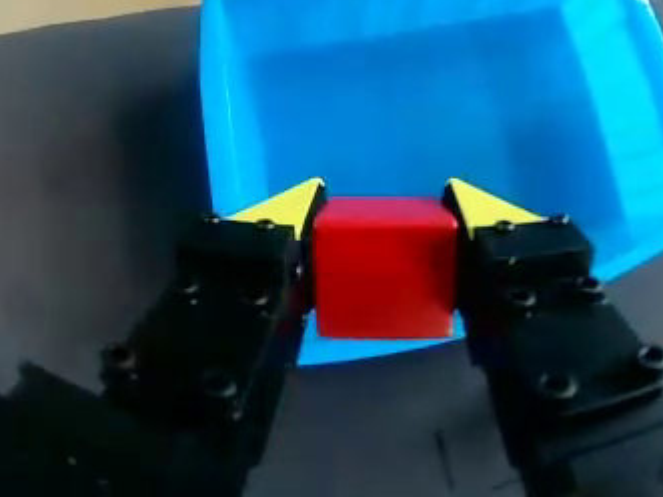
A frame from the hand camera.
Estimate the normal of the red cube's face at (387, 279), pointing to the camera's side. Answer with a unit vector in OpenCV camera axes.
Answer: x=-0.13, y=0.34, z=-0.93
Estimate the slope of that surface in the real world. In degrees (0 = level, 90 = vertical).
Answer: 17 deg
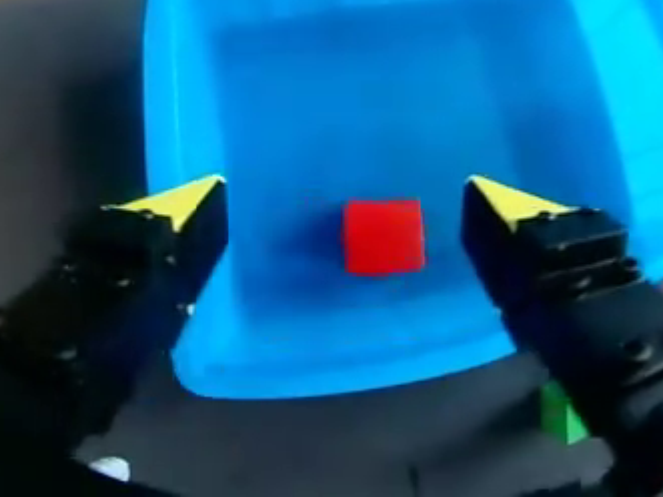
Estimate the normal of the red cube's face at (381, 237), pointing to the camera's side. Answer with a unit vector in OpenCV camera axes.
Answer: x=0.02, y=0.08, z=-1.00
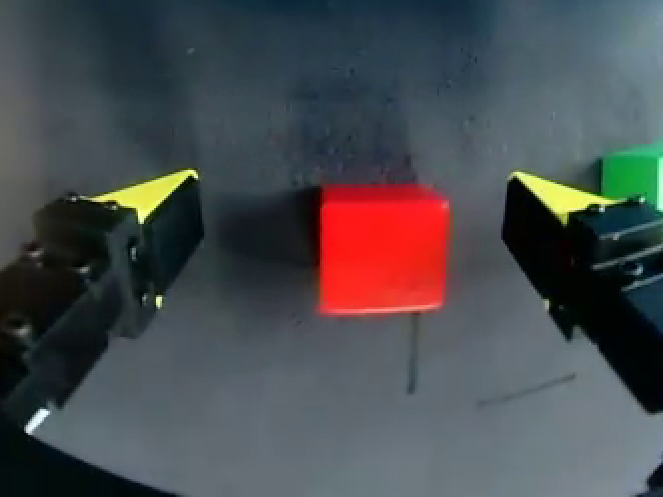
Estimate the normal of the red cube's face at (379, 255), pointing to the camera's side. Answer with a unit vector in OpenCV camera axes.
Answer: x=0.05, y=0.26, z=-0.96
